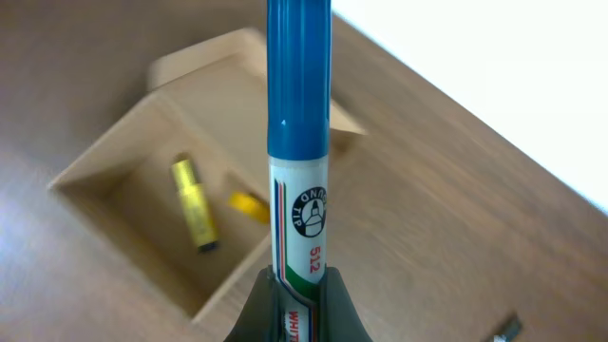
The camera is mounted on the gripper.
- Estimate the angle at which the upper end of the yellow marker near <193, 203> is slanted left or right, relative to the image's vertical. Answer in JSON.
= {"direction": "left", "degrees": 18}
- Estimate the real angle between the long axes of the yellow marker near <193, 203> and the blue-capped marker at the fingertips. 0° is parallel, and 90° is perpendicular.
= 28°
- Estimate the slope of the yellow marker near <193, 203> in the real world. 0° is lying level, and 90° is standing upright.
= 0°
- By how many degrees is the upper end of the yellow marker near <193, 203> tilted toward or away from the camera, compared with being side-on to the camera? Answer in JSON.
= {"direction": "away", "degrees": 7}
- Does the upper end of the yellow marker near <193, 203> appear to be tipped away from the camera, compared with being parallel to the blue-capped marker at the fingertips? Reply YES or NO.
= YES
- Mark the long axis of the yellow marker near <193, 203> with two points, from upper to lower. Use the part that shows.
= <179, 156> and <208, 250>
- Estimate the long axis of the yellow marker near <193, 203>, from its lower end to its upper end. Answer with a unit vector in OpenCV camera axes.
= [-0.34, -0.93, 0.11]
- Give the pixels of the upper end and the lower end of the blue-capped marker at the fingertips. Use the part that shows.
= <296, 0> and <300, 340>
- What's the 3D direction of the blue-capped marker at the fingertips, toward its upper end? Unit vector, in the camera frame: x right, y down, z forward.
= [-0.01, -0.97, -0.24]
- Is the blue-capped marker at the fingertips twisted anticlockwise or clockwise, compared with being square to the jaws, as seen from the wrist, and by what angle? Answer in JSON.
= {"direction": "anticlockwise", "degrees": 1}
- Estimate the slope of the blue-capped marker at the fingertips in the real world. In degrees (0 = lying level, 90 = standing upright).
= 23°
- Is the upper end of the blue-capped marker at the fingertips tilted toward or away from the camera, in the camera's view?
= toward
